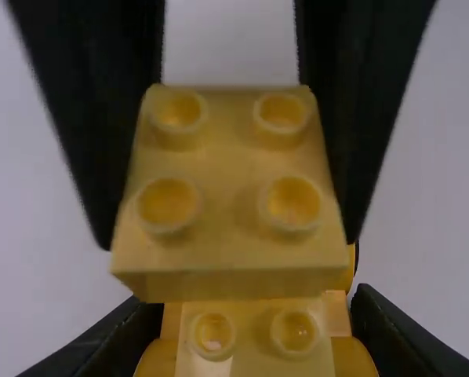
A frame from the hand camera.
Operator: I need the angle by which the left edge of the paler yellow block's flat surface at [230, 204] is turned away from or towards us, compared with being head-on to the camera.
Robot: 2° away.
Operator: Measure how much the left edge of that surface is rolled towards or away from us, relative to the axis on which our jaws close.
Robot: 3° towards.
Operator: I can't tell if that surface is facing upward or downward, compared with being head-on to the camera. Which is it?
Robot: Up.
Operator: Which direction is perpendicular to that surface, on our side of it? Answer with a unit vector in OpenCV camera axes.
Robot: (-0.01, -0.40, -0.92)
